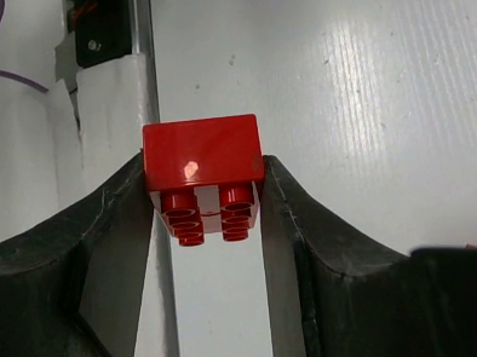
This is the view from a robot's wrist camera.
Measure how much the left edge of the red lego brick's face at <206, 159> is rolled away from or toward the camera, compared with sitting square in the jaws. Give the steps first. Normal (right, down, forward): x=0.01, y=-0.25, z=-0.97
Line between the fingertips: x=1.00, y=0.00, z=0.02
Result: 0°.
